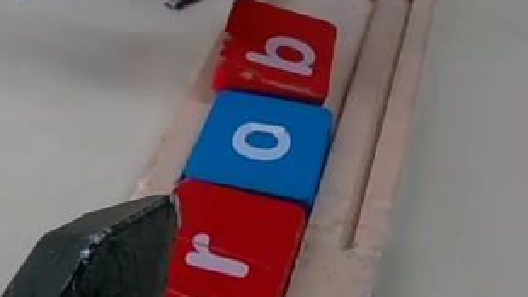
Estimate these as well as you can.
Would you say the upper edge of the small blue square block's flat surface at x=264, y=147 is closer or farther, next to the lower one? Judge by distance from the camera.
farther
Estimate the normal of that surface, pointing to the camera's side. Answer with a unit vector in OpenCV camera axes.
(-0.02, -0.67, -0.75)
